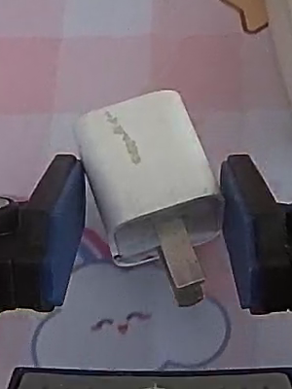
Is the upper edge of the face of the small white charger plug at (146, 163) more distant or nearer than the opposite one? more distant
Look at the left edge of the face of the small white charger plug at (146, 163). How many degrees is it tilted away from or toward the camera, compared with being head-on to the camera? away from the camera by 6°
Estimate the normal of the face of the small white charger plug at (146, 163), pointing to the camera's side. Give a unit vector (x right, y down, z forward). [-0.10, -0.38, -0.92]
